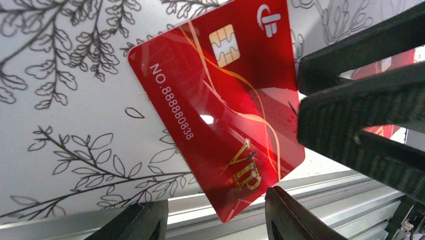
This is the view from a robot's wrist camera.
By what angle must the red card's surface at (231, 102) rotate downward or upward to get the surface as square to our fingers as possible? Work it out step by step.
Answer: Normal (right, down, forward): [0.46, 0.37, -0.81]
Fingers: [0.02, -0.42, 0.91]
Result: 0°
